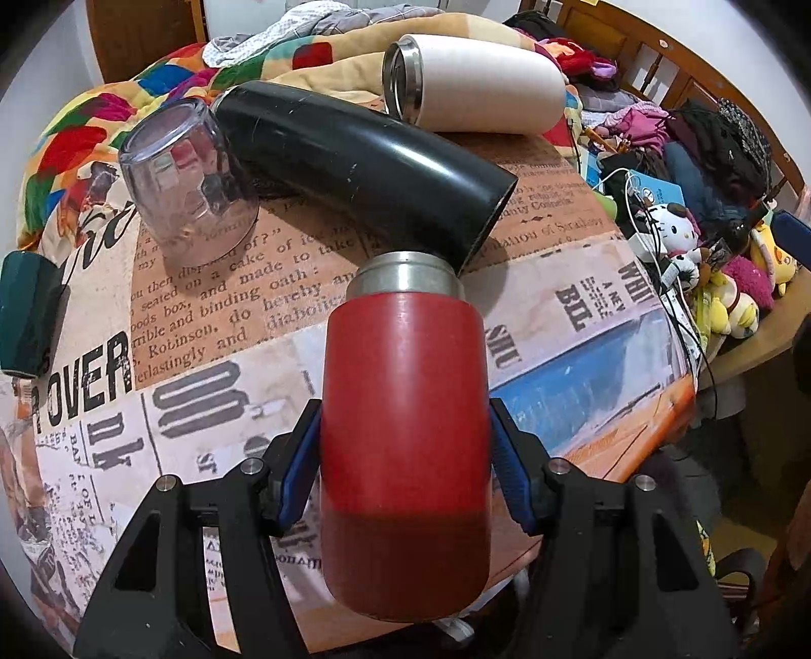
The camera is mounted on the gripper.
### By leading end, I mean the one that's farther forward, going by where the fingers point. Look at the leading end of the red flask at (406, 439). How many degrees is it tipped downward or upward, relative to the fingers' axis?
Upward by 55 degrees

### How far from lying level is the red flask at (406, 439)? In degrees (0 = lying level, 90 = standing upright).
1 degree

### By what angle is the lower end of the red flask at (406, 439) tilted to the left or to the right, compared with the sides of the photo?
To the right by 1 degree

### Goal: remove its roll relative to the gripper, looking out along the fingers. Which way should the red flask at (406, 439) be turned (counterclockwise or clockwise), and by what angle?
Turn it clockwise by 1 degree

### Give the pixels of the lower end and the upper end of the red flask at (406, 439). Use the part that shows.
(408, 621) and (404, 252)

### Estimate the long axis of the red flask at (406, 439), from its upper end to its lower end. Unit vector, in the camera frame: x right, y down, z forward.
[0.01, 0.94, -0.33]

